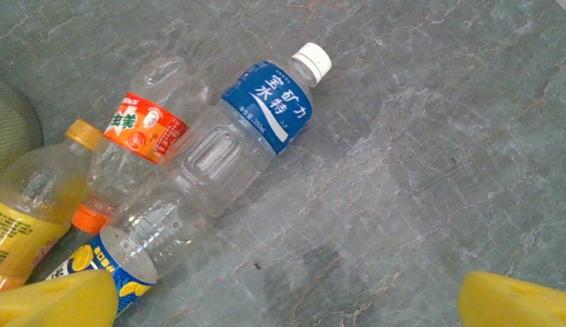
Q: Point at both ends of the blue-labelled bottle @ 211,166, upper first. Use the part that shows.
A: 320,47 and 86,304
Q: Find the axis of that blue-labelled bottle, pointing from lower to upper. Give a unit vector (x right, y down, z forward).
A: [0.66, -0.75, 0.09]
